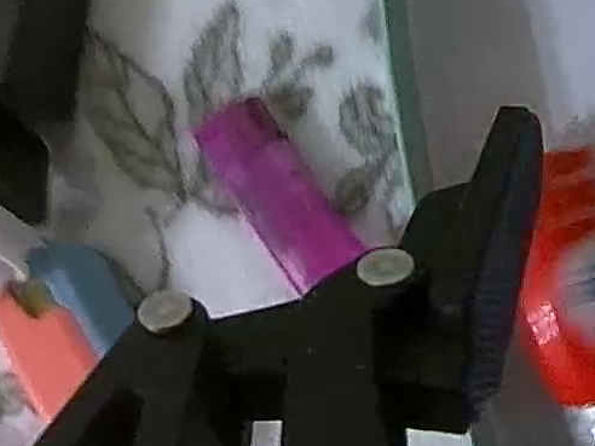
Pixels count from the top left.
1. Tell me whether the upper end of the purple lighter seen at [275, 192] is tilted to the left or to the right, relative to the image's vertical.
to the left
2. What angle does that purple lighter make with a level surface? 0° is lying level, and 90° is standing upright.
1°
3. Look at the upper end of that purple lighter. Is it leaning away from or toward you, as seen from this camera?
away from me
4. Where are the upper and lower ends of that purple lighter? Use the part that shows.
[221, 107] and [334, 274]
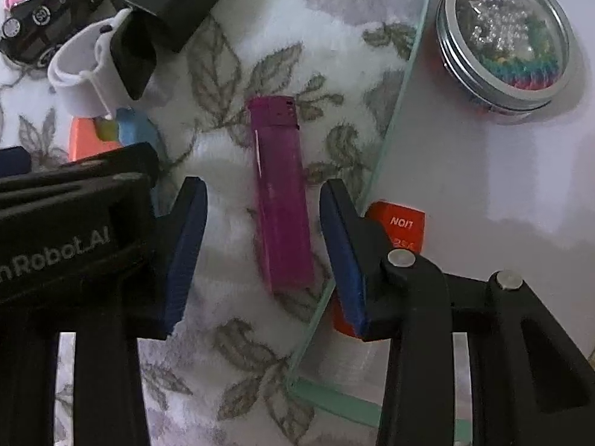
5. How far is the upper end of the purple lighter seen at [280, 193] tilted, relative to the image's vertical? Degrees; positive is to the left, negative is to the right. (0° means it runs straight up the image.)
4
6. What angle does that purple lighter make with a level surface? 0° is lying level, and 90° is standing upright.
2°
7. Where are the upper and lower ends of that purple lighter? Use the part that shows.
[273, 95] and [287, 290]
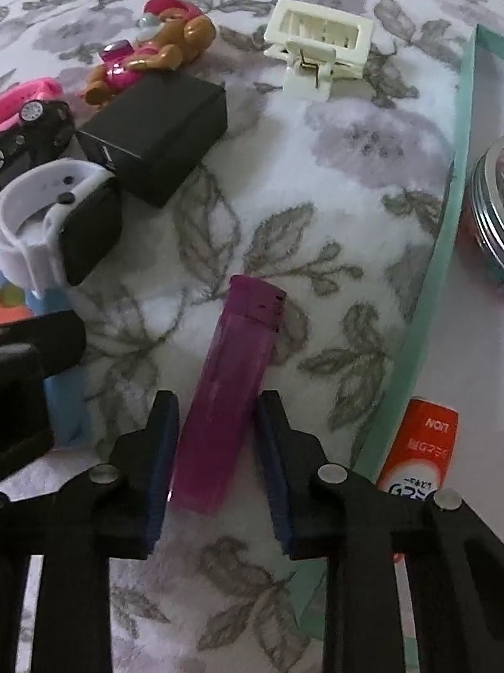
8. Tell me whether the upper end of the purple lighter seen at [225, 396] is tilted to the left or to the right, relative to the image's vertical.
to the right
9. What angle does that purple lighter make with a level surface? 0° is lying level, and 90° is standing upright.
1°
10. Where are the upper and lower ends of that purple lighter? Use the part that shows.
[259, 278] and [189, 511]
